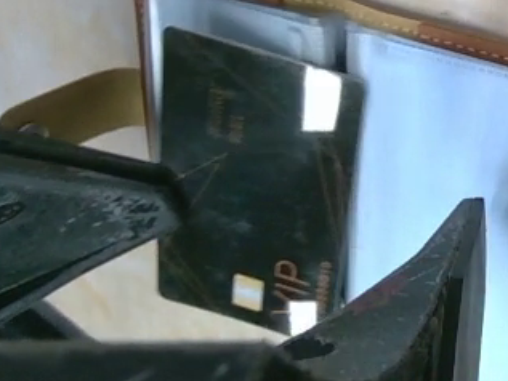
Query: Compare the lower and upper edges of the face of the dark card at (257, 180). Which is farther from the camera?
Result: Lower
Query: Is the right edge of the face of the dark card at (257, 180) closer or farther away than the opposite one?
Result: Closer
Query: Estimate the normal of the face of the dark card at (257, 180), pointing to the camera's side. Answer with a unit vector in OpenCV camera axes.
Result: (-0.57, 0.41, -0.71)
